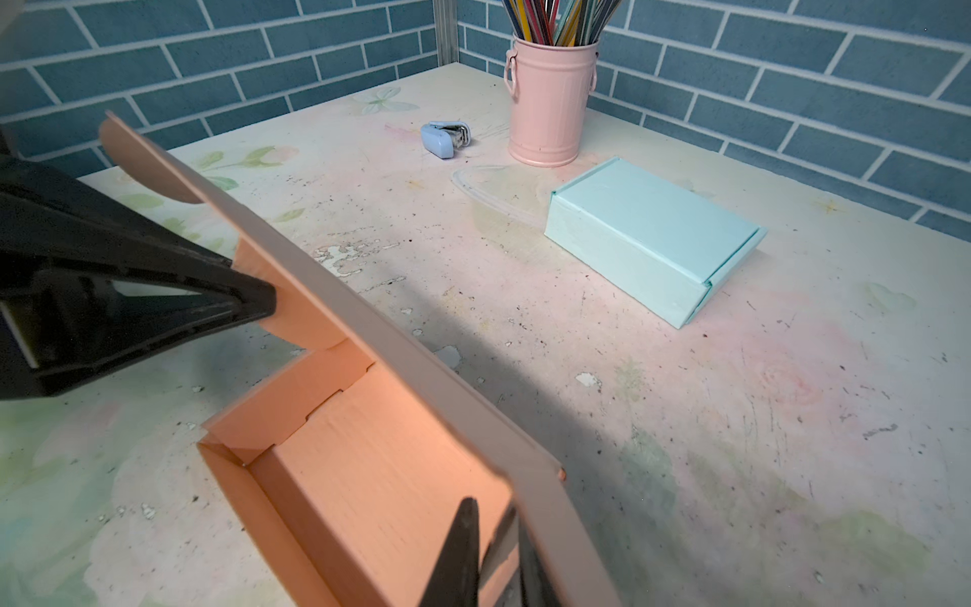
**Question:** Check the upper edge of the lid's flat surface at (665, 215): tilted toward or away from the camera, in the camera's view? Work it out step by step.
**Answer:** Normal (right, down, forward): (0.01, -0.68, -0.74)
Result: away from the camera

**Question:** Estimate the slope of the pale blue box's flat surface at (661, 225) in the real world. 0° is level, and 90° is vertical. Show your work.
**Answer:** Normal (right, down, forward): (0.00, -0.68, -0.74)
Up: (0.00, -0.68, -0.73)
Result: 0 degrees

